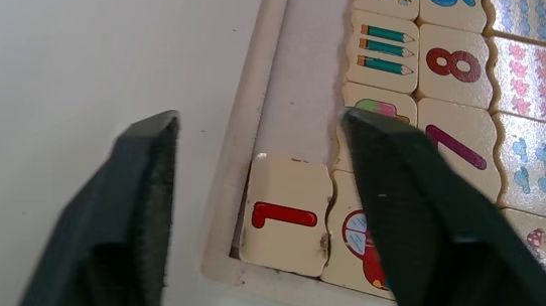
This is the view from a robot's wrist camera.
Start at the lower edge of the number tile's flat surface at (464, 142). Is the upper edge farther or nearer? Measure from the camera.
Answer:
Farther.
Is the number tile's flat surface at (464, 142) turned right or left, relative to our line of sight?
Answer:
Right.
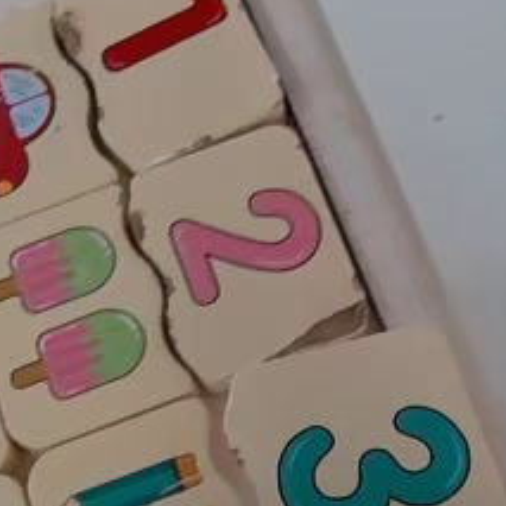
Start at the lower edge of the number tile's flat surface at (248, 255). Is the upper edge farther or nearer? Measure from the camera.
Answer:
Farther.
